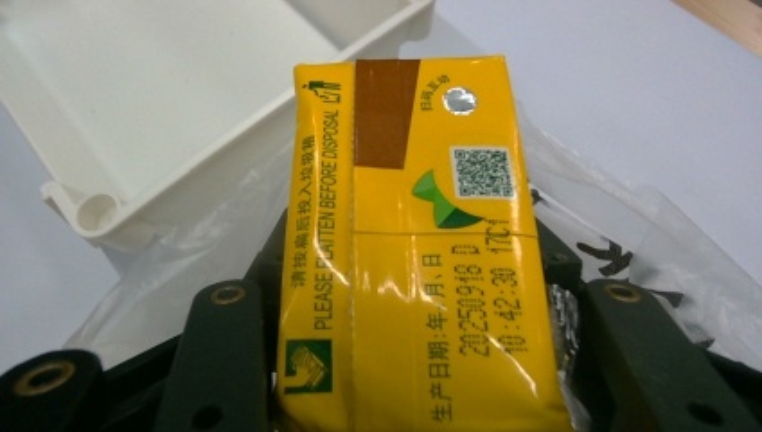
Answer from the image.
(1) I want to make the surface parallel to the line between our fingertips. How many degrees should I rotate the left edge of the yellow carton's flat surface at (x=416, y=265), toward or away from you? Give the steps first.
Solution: Normal (right, down, forward): [-0.06, -0.36, -0.93]
Line between the fingertips: [1.00, 0.01, 0.01]
Result: turn it toward me by 4°
